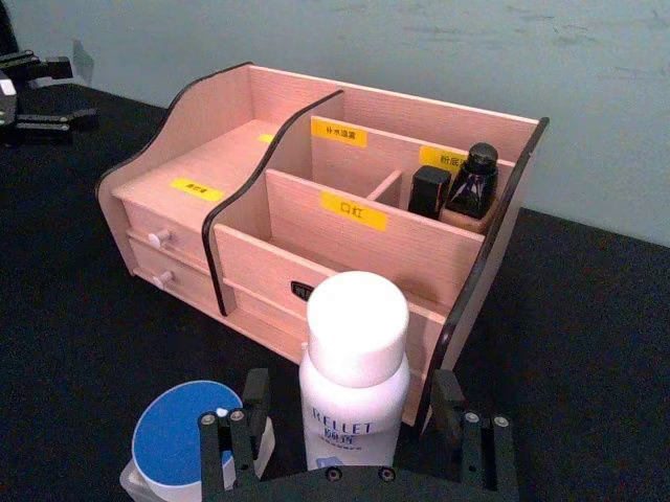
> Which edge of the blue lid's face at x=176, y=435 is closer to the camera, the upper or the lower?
the lower edge
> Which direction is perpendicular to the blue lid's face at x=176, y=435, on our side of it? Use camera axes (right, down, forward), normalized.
(-0.03, -0.78, -0.62)
